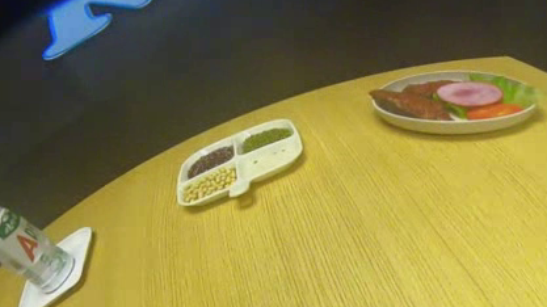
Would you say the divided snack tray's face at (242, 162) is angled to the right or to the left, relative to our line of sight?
Left.
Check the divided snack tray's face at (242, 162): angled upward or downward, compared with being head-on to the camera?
Up.
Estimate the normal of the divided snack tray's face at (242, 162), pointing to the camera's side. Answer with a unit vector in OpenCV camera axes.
(-0.34, -0.83, -0.43)
